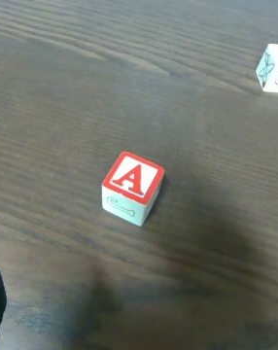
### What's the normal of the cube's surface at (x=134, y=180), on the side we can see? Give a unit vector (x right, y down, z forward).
[0.08, -0.52, -0.85]

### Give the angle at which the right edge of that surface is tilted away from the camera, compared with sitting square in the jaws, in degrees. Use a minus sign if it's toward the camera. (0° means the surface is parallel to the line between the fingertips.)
6

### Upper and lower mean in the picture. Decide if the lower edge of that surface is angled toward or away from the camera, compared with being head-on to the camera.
toward

